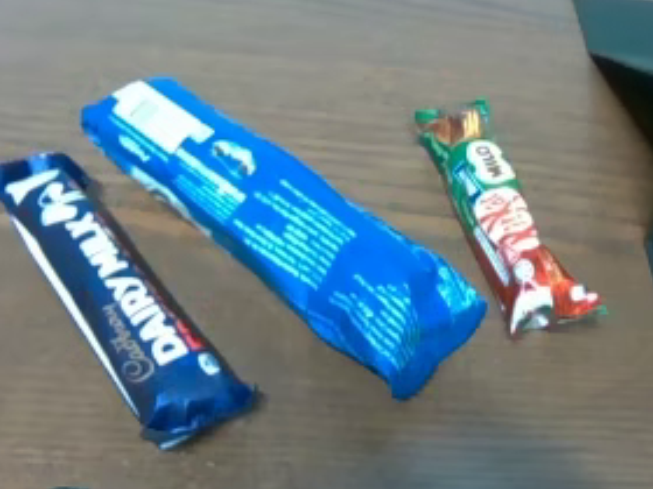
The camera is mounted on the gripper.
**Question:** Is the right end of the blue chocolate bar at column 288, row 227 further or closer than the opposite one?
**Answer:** Closer.

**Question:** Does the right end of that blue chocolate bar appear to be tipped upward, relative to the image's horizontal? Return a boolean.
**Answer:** False

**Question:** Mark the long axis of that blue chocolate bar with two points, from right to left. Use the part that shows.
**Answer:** column 455, row 356 and column 105, row 85

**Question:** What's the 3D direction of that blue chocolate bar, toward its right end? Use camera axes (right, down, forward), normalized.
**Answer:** [0.72, 0.56, -0.42]

